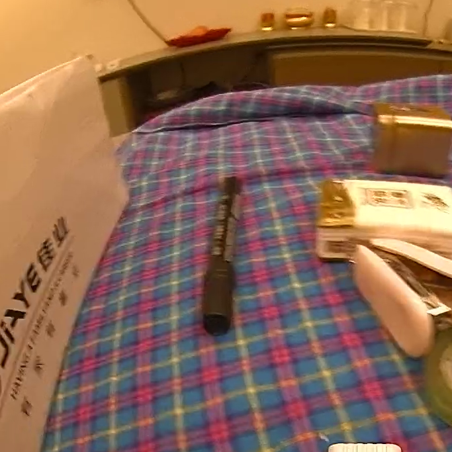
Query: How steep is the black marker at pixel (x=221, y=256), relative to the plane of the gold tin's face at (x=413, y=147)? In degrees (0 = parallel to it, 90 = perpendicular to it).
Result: 83°
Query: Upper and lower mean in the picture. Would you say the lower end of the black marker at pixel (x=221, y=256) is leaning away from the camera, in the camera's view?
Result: nope
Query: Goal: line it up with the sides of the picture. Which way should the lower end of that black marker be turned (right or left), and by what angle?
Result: turn it 6° right
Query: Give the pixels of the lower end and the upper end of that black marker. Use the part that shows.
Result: (x=214, y=335) and (x=232, y=177)
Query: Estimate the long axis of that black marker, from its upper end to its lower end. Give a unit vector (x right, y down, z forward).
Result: [-0.05, 0.54, -0.84]
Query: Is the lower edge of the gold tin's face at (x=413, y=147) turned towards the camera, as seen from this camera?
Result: nope
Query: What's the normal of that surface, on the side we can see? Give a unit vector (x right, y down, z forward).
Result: [-0.17, 0.50, -0.85]
